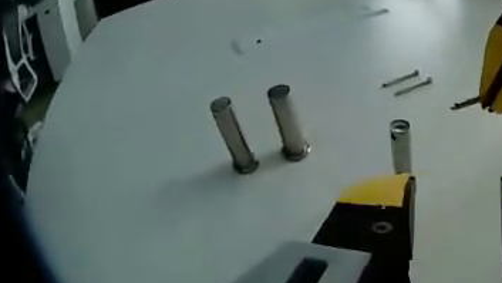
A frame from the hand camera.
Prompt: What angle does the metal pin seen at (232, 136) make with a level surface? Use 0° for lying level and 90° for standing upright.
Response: 88°

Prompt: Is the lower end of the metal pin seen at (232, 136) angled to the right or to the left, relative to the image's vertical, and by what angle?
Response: 24° to the right

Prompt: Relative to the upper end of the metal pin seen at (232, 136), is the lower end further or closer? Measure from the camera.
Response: further

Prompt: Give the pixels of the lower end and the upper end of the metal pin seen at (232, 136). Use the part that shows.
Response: (250, 173) and (217, 98)

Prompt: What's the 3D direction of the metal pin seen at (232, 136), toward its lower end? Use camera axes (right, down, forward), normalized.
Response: x=0.31, y=0.74, z=0.60

